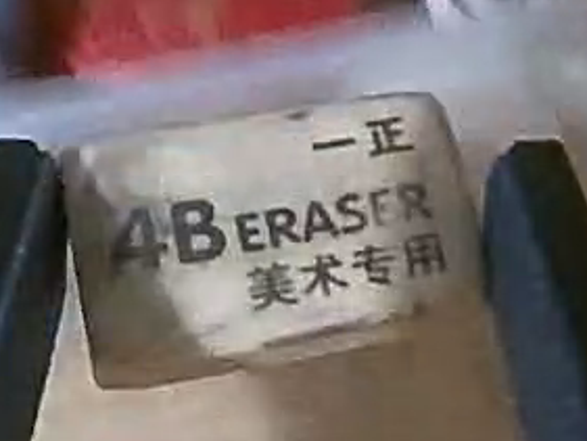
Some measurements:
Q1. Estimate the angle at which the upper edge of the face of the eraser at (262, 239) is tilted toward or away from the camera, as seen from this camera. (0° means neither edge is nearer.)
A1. 18 degrees away from the camera.

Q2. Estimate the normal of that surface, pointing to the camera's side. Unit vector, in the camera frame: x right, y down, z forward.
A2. (0.14, -0.31, -0.94)

